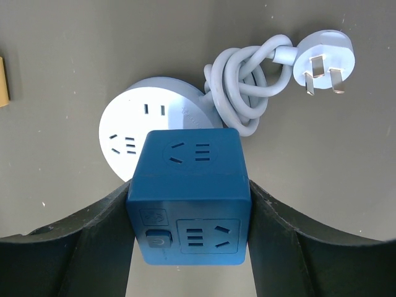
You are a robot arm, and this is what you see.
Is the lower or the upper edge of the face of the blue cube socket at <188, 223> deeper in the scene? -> the lower edge
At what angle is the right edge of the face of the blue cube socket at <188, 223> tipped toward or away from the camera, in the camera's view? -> toward the camera by 5°
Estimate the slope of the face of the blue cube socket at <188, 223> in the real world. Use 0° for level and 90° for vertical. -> 8°
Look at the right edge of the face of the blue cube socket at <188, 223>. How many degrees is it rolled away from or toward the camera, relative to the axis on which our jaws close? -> toward the camera by 2°
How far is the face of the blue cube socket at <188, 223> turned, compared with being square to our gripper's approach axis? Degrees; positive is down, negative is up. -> -18
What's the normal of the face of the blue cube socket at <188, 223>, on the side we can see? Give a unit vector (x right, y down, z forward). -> x=-0.03, y=0.52, z=-0.86
